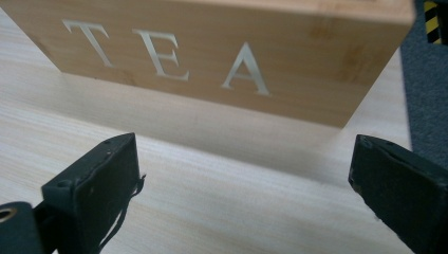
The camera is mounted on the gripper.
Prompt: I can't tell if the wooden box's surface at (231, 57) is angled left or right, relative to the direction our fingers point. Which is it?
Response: left

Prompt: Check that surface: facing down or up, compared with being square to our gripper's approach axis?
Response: down

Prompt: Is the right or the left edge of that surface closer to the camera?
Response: the right edge

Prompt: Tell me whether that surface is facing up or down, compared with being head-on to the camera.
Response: down

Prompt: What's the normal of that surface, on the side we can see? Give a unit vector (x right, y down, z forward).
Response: (-0.31, 0.82, -0.49)

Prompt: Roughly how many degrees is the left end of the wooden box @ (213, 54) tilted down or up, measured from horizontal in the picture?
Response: up by 6°

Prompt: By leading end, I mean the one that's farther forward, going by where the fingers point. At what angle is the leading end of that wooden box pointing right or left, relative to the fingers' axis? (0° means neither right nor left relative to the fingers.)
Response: left by 71°

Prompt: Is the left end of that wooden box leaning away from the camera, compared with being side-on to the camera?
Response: yep

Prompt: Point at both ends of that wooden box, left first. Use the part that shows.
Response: (6, 32) and (396, 74)

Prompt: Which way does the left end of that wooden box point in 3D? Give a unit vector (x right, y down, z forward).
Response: (-0.94, -0.19, 0.28)

